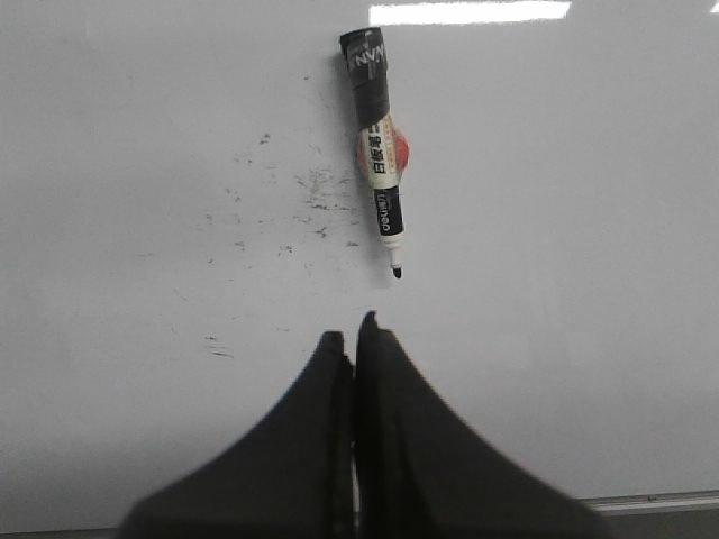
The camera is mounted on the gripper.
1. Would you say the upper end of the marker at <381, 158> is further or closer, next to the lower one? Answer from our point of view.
Closer
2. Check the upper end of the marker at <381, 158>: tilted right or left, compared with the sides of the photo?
Left
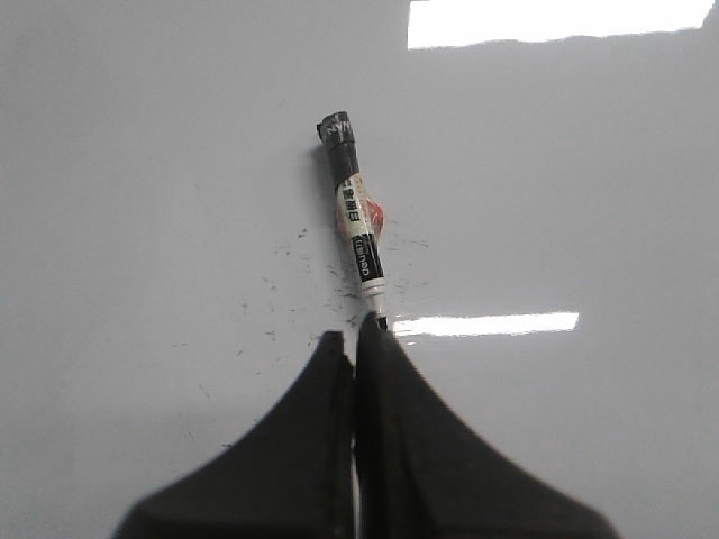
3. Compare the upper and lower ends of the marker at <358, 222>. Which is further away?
Upper
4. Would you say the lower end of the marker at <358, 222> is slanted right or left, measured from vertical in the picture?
Right
